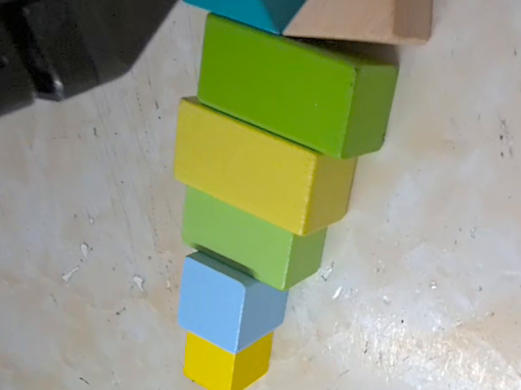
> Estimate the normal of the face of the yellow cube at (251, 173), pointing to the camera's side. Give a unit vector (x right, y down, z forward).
x=-0.62, y=0.18, z=-0.76
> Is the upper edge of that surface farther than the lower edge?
Nope
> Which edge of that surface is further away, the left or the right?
Left
